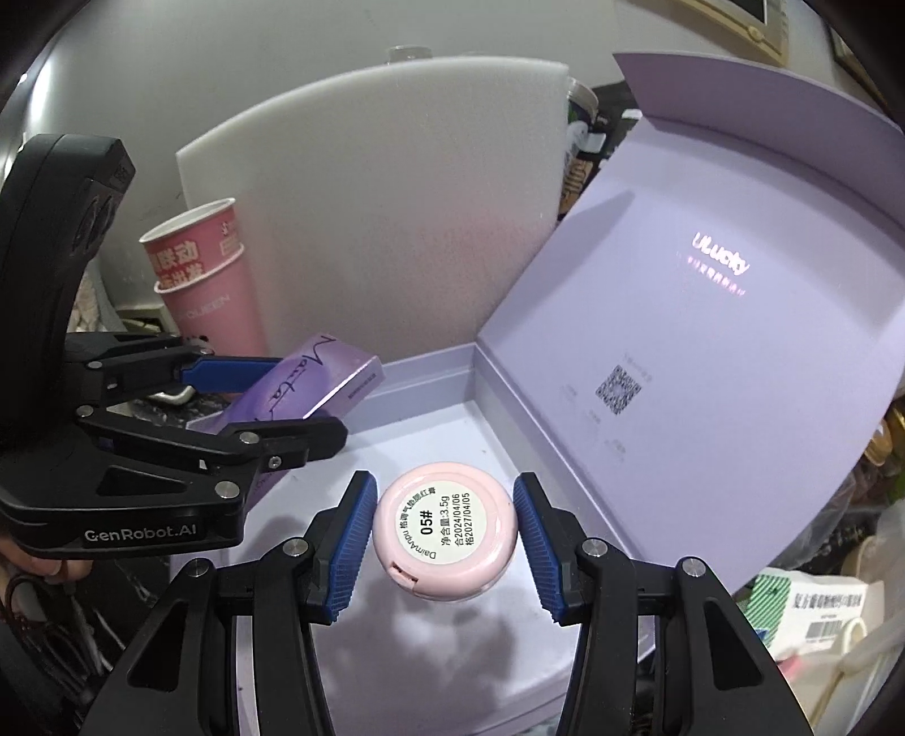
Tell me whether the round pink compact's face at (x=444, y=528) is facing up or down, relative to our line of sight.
up
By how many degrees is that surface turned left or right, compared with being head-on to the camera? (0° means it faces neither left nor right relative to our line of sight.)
left by 5 degrees
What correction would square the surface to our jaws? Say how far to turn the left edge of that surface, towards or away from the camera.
turn it towards the camera by 4 degrees
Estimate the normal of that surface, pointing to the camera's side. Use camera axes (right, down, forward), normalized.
x=-0.06, y=-0.75, z=-0.66
